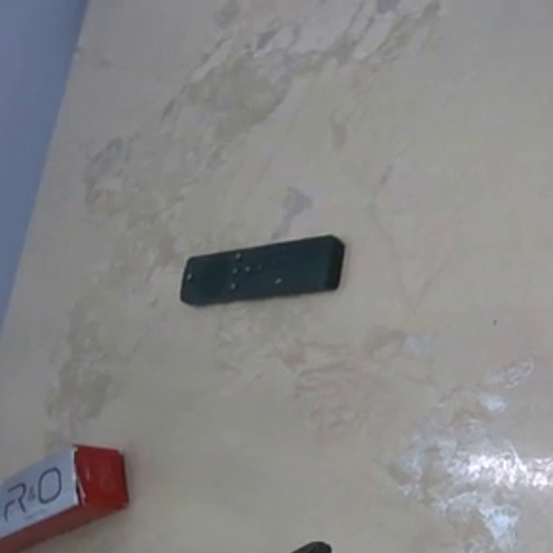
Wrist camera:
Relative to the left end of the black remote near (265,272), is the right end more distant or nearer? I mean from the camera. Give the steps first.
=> Ends: right (347,258); left (177,286)
Axis, left to right (right, down, forward): (0.70, -0.14, -0.70)
Result: nearer
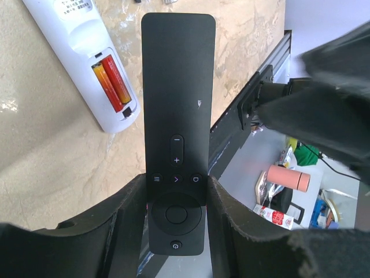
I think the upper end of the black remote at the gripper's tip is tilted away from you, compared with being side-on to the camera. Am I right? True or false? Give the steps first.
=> Ends: upper (178,13); lower (173,255)
Axis, lower to upper (right, down, forward): (0.03, -0.96, -0.28)
Result: false
